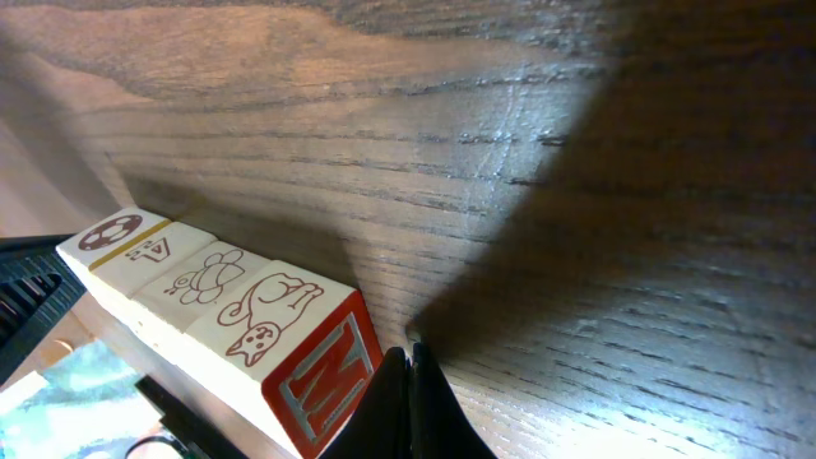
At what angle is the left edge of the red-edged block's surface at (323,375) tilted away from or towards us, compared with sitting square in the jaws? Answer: towards by 53°
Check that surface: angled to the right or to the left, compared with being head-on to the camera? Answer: right
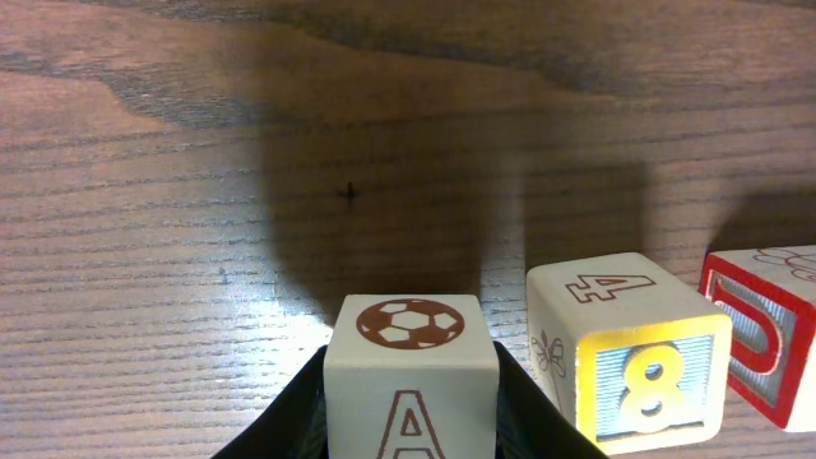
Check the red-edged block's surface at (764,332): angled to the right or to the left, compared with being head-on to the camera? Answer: left
